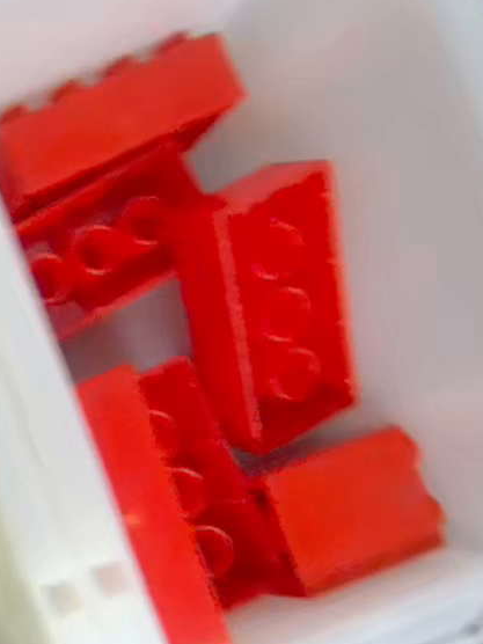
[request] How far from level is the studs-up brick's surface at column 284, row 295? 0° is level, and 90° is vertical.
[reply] 26°.
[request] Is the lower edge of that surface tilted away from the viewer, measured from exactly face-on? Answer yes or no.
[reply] Yes.
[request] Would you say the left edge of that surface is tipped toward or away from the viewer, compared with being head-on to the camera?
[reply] Toward.
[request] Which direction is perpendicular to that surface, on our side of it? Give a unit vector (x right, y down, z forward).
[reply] [0.56, 0.21, -0.80]
